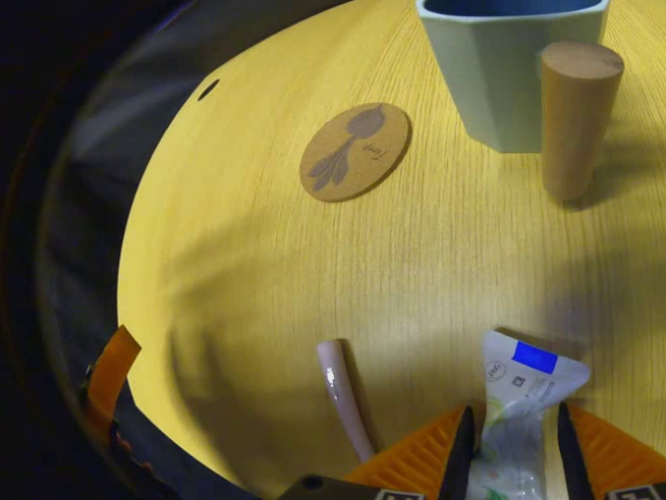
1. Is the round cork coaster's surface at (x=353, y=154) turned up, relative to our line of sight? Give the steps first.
Normal (right, down, forward): [-0.57, -0.21, -0.80]
Result: yes
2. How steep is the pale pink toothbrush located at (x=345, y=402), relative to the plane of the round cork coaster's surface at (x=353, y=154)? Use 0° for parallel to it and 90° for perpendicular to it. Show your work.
Ends: upper (x=327, y=340); lower (x=370, y=461)
Axis, lower to upper (right, down, forward): [-0.11, -0.94, 0.31]
Other normal: [-0.57, -0.21, -0.80]
Result: 1 degree
